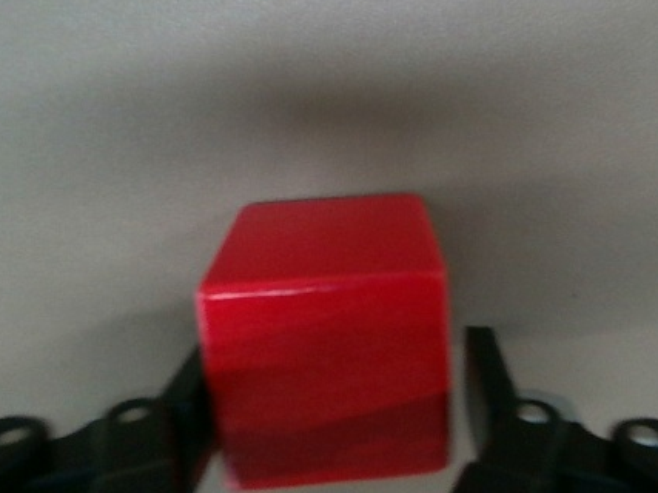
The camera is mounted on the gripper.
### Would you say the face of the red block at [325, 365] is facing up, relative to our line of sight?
No

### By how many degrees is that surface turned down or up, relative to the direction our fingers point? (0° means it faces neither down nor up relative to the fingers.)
8° down

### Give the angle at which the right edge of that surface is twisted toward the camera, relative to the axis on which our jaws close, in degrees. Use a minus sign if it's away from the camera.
-4

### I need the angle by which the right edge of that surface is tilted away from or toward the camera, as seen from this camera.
1° toward

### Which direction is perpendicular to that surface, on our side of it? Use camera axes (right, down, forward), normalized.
x=-0.02, y=0.41, z=-0.91

